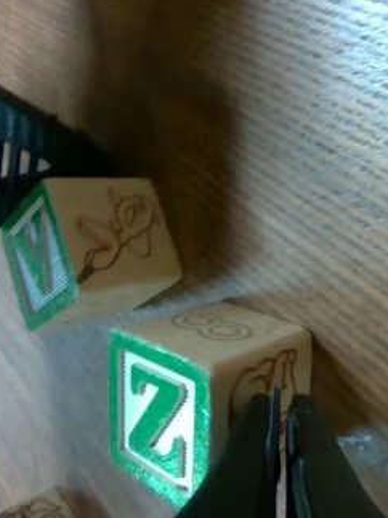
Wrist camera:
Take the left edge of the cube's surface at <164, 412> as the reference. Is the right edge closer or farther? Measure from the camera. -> Closer
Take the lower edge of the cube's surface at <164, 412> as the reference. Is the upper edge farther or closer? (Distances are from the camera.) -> Closer
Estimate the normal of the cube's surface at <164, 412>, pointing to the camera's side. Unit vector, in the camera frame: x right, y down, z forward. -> x=-0.73, y=0.10, z=-0.68
